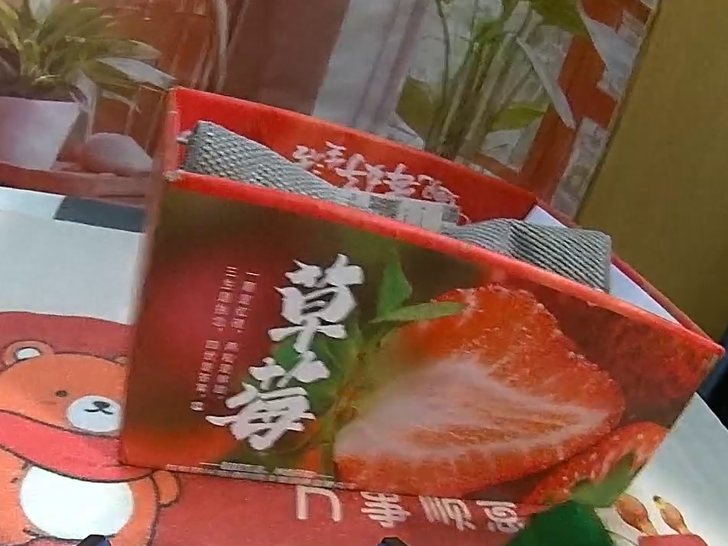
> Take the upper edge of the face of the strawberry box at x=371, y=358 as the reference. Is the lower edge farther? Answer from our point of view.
Yes.
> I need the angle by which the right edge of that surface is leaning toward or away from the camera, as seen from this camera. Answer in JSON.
{"direction": "away", "degrees": 18}
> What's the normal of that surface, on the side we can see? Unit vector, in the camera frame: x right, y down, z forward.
x=0.26, y=0.43, z=-0.86
